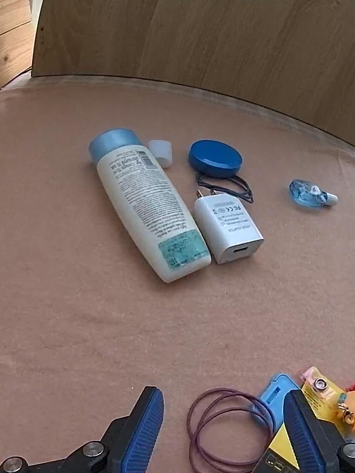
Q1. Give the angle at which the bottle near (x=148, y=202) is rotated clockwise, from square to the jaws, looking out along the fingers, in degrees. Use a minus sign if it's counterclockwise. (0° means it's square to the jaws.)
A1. -32

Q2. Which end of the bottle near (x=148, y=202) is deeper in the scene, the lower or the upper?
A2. Upper.

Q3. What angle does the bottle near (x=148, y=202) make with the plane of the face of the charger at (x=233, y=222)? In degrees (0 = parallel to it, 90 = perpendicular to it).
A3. 4°.

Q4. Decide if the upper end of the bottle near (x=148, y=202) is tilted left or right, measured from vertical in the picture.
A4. Left.

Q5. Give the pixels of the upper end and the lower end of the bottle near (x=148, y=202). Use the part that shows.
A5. (x=108, y=129) and (x=190, y=275)

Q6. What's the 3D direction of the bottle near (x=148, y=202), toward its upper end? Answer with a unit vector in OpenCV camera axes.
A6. (-0.46, -0.80, 0.38)

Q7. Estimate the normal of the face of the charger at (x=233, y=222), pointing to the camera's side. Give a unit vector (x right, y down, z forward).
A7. (0.18, -0.58, -0.80)

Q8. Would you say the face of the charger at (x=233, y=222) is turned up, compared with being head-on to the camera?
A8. Yes.

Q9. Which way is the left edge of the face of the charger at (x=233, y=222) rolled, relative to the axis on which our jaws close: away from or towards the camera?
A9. Towards.

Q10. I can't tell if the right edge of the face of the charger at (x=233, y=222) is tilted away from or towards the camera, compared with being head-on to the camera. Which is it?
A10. Away.

